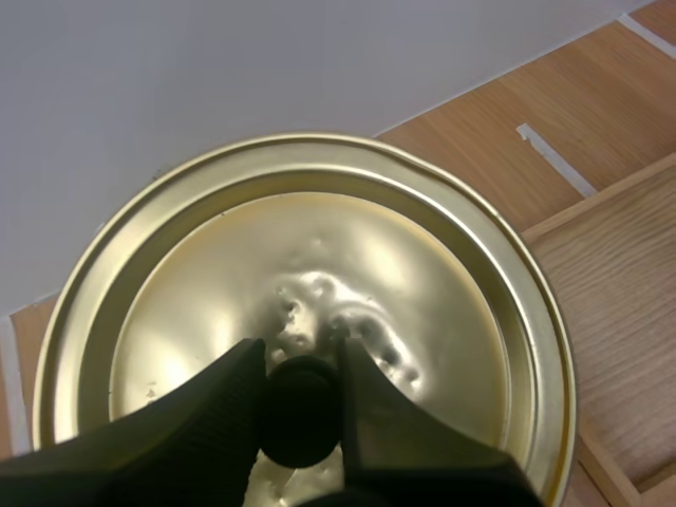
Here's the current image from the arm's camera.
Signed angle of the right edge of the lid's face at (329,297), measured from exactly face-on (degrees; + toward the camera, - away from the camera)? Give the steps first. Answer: Normal (right, down, forward): [-0.03, -0.15, -0.99]
Result: 3
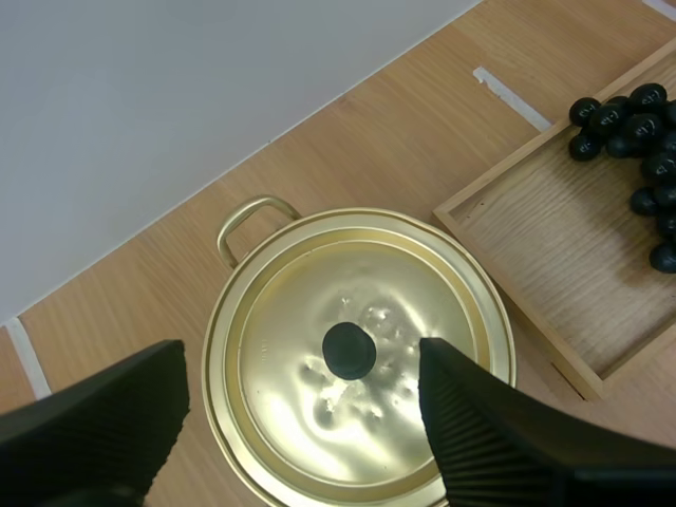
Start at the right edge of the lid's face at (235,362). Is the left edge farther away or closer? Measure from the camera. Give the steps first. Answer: Normal (right, down, forward): [-0.12, -0.33, -0.94]
Result: farther away
